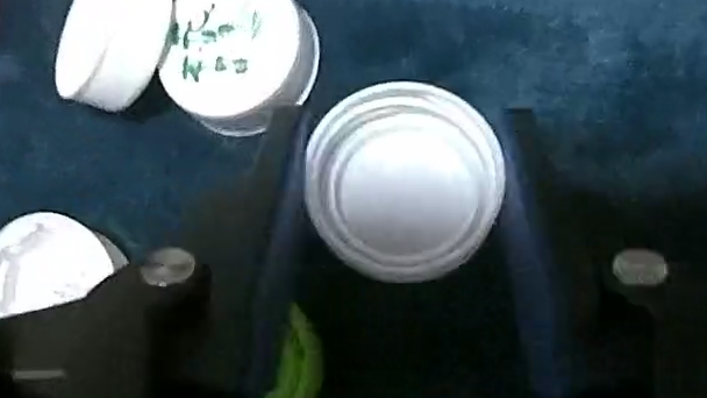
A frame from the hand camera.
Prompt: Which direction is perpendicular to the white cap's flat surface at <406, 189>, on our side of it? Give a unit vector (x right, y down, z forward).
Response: [-0.15, -0.04, -0.99]

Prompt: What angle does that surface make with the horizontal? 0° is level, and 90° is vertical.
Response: 8 degrees

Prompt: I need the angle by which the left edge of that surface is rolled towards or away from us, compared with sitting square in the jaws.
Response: 6 degrees away from us

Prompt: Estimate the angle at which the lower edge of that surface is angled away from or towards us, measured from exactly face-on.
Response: 3 degrees towards us

